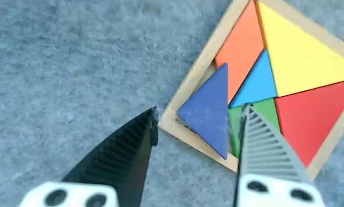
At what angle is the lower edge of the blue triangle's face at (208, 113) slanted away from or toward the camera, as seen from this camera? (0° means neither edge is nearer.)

7 degrees away from the camera.

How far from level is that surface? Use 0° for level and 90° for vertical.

7 degrees.

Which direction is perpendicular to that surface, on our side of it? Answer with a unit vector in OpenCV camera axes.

x=-0.03, y=0.09, z=-1.00

